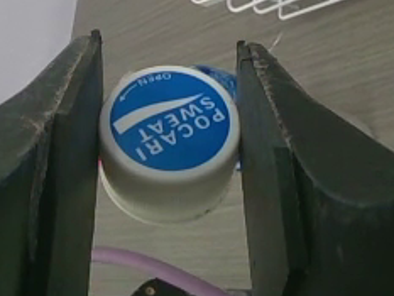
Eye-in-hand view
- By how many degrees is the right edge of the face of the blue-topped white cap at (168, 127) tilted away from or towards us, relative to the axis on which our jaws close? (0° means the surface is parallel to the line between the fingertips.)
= Away from us by 4°
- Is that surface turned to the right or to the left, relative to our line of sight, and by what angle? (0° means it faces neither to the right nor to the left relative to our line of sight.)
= To the right by 4°
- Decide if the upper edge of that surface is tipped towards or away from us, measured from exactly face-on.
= Away from us
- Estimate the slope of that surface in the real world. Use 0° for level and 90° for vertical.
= 58°
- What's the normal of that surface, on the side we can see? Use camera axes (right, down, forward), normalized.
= (0.09, -0.53, -0.84)
